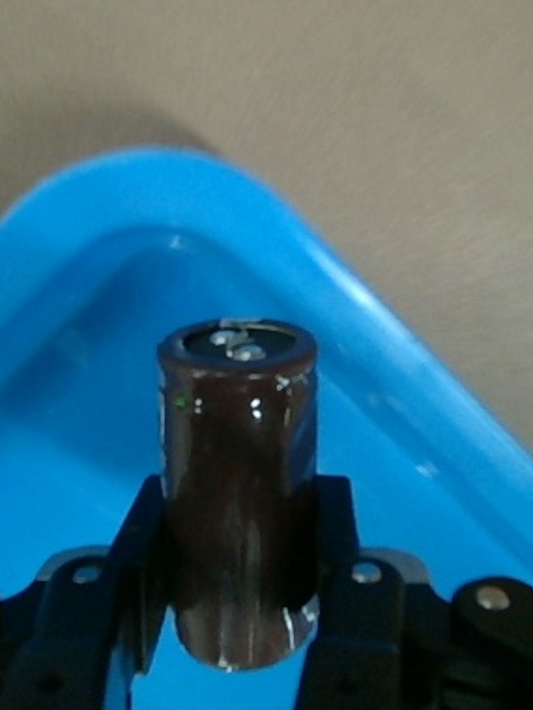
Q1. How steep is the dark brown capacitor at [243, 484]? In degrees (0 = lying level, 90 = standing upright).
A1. 0°

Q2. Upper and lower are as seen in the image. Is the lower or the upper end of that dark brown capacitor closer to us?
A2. upper

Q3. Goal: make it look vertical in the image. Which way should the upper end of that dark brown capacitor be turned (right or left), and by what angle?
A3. turn it right by 1°

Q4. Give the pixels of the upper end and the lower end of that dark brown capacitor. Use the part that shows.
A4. [240, 320] and [248, 669]

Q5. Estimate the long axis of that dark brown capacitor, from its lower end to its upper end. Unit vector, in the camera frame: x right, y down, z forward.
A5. x=-0.01, y=-0.93, z=-0.36

